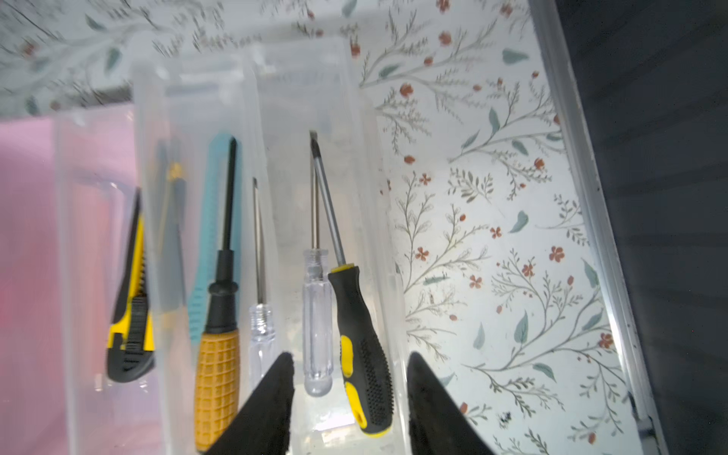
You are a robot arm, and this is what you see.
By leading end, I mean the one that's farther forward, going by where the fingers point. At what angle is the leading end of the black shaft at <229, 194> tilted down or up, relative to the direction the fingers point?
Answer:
54° up.
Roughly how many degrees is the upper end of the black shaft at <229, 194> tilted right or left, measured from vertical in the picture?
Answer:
4° right.
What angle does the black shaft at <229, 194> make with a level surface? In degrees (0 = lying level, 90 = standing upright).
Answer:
4°.
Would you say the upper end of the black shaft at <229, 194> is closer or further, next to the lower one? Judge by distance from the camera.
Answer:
Further.
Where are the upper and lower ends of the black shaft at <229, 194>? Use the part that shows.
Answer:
<233, 138> and <225, 249>
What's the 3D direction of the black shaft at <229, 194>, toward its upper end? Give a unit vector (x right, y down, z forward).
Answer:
[-0.01, -0.99, 0.14]
